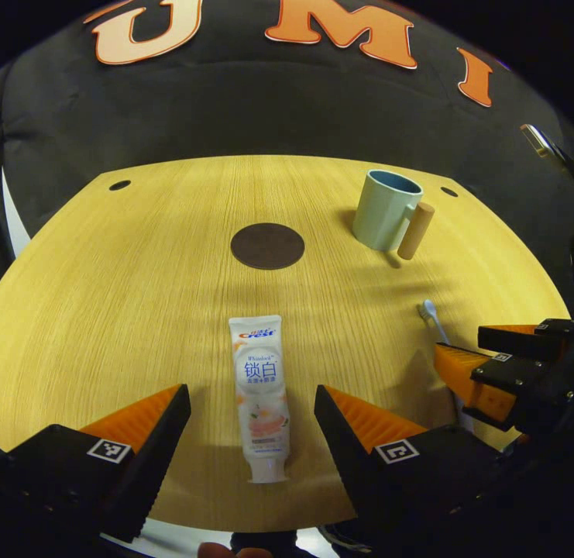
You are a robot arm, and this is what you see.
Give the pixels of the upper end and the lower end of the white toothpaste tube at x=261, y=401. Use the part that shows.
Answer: x=254, y=316 and x=268, y=483
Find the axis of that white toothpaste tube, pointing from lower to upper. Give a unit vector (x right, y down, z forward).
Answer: x=-0.14, y=-0.78, z=0.61
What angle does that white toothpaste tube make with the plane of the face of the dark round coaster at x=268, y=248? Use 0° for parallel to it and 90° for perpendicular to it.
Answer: 1 degree
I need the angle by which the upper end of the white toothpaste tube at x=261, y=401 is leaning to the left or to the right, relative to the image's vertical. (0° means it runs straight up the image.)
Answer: left by 5 degrees
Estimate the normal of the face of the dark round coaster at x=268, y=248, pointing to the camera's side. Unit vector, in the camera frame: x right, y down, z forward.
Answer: x=0.09, y=-0.63, z=-0.77
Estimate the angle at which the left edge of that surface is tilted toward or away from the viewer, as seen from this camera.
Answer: toward by 2 degrees
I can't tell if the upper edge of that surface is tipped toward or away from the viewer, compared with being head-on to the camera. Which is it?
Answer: away
